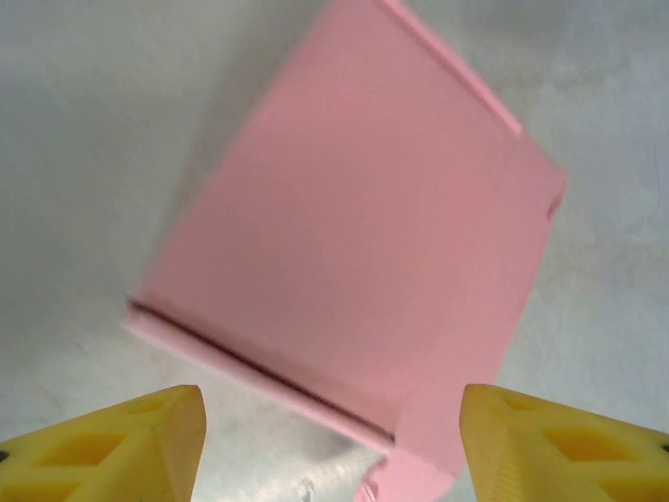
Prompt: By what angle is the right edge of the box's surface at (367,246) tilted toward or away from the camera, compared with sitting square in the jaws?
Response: 25 deg away

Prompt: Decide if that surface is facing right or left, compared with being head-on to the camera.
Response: right

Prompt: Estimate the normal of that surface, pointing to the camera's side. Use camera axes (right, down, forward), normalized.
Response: (0.43, -0.07, -0.90)

